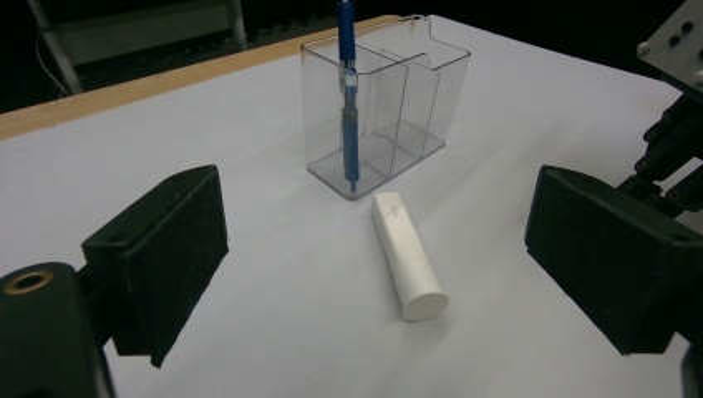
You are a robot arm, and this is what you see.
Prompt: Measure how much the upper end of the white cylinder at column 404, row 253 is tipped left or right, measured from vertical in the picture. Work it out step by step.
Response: Ends: upper column 381, row 192; lower column 429, row 318
Result: left by 21°

